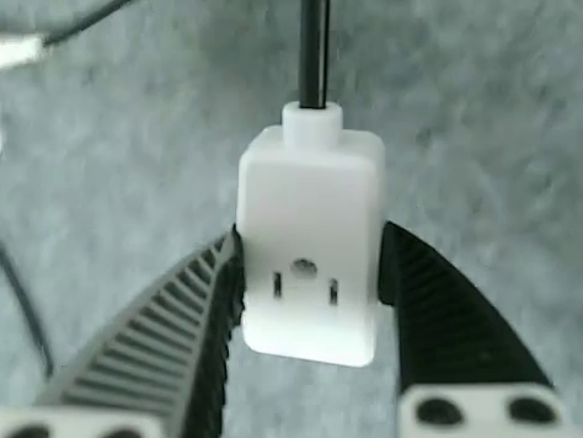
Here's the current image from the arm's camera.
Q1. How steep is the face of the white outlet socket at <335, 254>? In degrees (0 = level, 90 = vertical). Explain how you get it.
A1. Normal (right, down, forward): [-0.24, 0.32, -0.92]
Up: [-0.33, 0.30, -0.90]
Result: 6°

